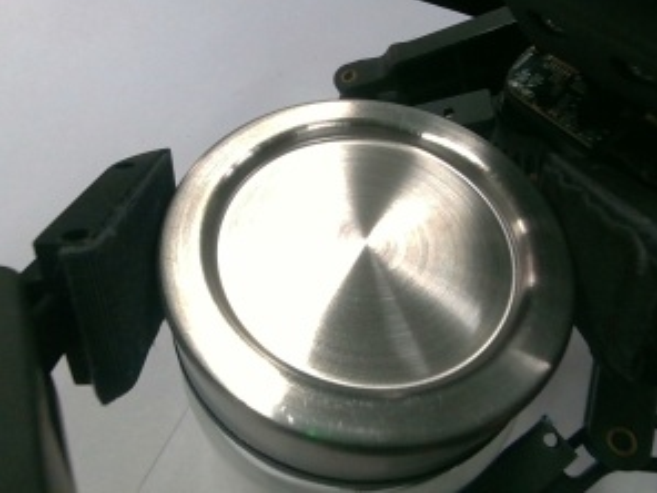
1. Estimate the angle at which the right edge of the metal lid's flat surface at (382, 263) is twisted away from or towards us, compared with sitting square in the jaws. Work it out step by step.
Normal (right, down, forward): (0.02, -0.47, -0.88)
Line between the fingertips: (1.00, 0.00, 0.00)
Result: Away from us by 1°.
